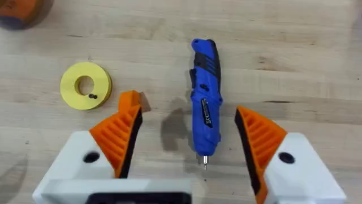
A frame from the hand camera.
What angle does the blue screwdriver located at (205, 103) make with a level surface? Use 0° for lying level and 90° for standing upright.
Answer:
3 deg
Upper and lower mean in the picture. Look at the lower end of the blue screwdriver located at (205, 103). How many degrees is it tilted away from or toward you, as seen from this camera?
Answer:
7 deg toward
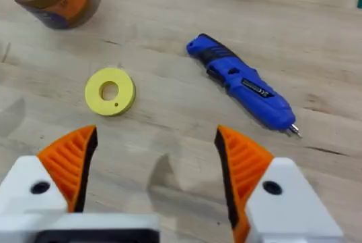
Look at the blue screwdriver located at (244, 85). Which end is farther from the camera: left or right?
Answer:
Left
